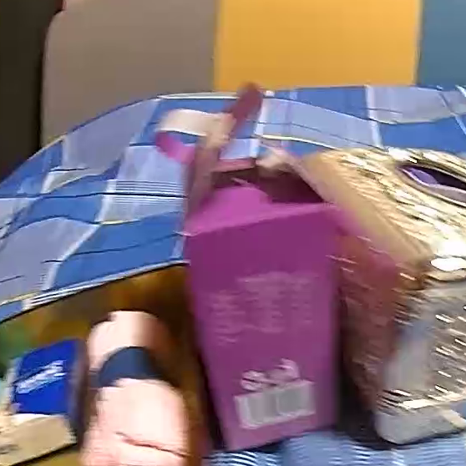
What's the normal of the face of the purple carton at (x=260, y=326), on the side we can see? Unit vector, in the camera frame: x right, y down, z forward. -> [0.12, 0.34, -0.93]
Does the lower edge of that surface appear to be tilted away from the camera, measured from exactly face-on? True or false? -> True.
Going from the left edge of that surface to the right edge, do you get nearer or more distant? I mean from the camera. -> More distant.
